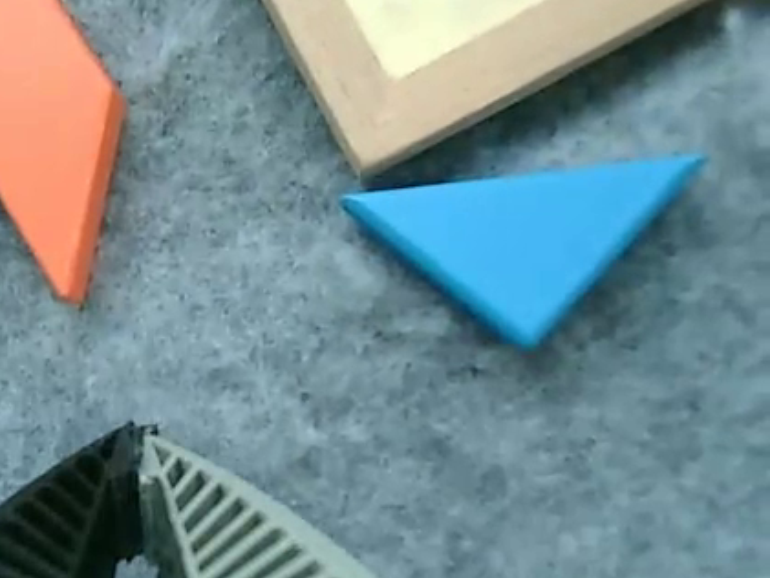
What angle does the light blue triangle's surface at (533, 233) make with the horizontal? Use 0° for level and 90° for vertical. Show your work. Normal (right, down, forward): (0.02, -0.11, -0.99)
Up: (0.04, -0.09, -1.00)
Result: 2 deg.
